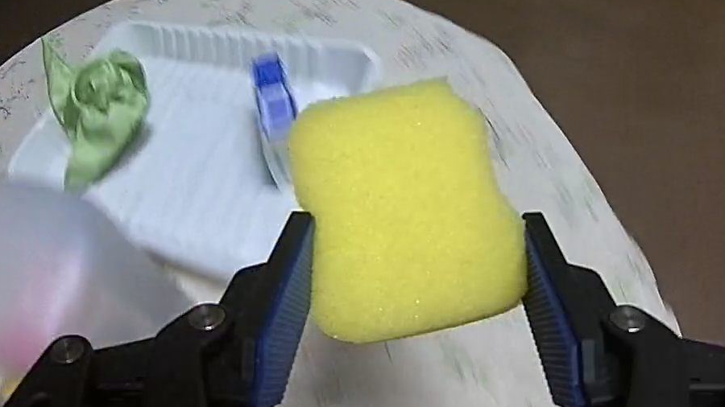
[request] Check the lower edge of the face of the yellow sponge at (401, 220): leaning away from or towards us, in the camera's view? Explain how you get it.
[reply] Normal (right, down, forward): x=-0.18, y=-0.34, z=-0.92
Result: towards us
